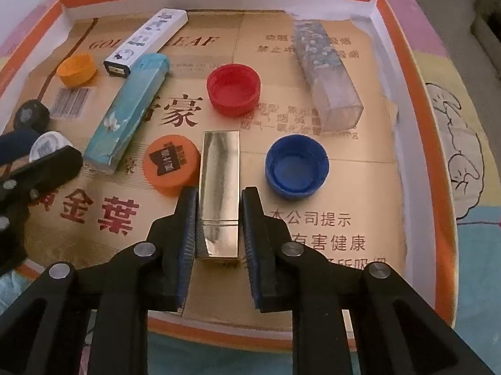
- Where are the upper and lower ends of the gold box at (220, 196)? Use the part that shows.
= (220, 130) and (219, 262)
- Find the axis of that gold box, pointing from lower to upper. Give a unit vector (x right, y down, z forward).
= [-0.04, -0.94, 0.35]
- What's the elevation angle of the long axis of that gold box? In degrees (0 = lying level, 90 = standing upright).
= 2°
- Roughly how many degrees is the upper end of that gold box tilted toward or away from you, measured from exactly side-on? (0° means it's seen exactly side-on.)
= Away from me by 20°
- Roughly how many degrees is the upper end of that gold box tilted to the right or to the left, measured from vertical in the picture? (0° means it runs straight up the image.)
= 0°
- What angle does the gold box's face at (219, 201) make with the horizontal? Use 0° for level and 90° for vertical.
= 3°
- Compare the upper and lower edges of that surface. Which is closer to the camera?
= The lower edge
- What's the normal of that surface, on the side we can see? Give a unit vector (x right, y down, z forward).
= [0.01, -0.35, -0.94]
